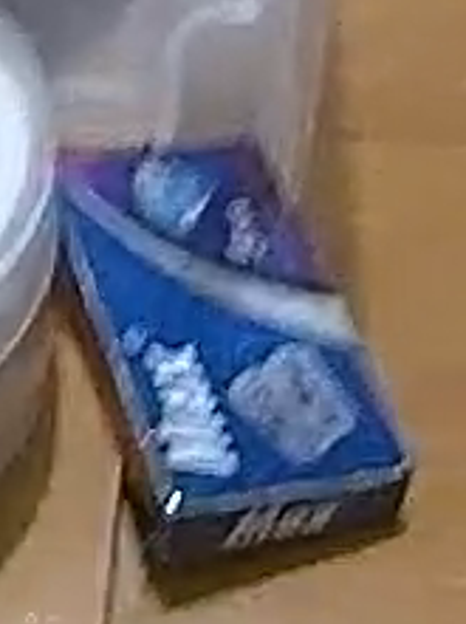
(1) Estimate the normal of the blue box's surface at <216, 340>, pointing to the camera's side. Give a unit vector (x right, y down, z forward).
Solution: x=0.21, y=-0.68, z=-0.71
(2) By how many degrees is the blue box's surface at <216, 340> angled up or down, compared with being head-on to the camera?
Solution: up by 43°
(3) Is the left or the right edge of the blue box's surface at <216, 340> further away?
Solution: right
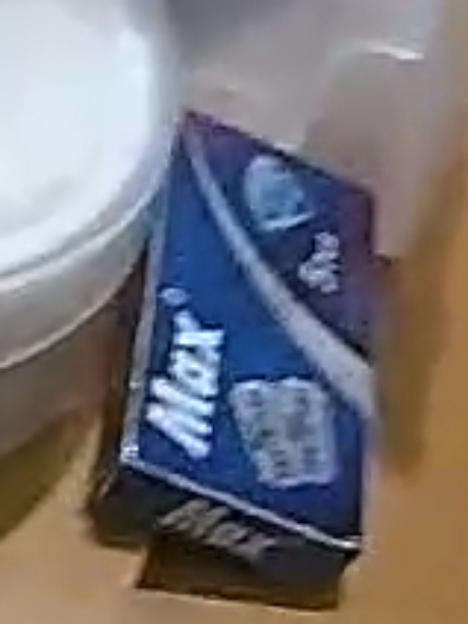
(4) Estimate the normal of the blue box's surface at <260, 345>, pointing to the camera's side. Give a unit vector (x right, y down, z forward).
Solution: x=0.42, y=-0.58, z=-0.70
